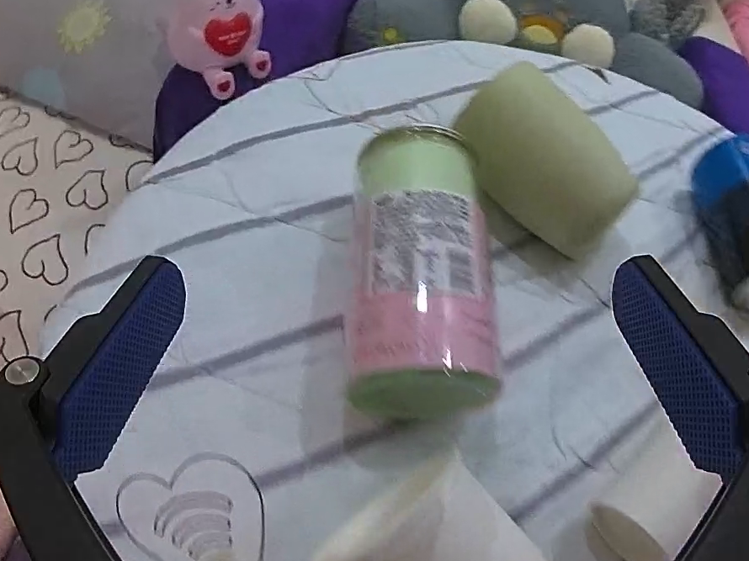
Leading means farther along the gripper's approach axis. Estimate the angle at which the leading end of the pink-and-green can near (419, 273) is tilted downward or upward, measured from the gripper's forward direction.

up by 27°

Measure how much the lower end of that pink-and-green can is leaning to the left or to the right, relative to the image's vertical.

right by 3°

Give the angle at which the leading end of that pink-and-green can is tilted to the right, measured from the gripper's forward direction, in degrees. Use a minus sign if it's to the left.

-1

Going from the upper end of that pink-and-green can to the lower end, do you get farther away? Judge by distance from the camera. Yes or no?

no

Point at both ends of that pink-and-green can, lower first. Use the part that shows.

(427, 420) and (410, 125)

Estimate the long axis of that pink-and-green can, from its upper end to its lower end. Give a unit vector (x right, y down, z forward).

[0.00, 0.88, -0.48]

